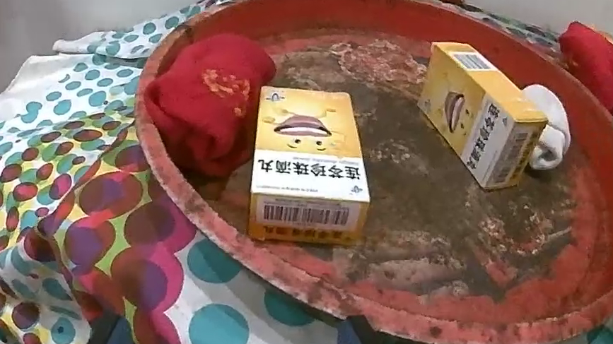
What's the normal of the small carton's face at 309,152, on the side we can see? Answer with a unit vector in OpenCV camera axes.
(0.12, -0.74, -0.66)
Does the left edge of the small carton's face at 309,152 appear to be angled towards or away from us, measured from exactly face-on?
towards us
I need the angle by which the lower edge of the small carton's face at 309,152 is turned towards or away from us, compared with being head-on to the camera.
towards us by 51 degrees
